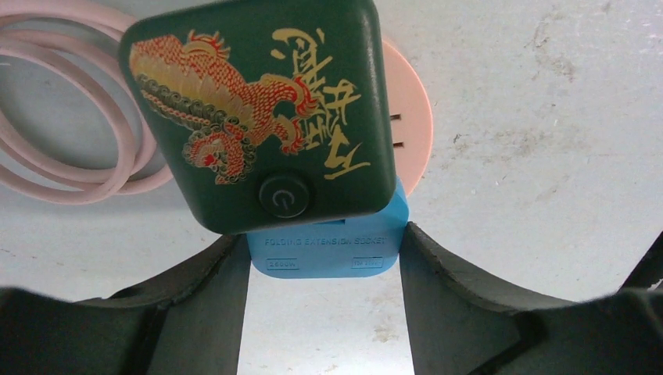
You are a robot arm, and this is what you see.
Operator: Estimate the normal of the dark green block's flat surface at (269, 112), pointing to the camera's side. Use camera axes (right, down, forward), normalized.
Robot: x=-0.04, y=0.53, z=-0.85
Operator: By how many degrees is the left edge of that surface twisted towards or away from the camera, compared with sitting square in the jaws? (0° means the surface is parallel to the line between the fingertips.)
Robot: 2° away
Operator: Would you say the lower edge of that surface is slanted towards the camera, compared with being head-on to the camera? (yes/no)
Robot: No
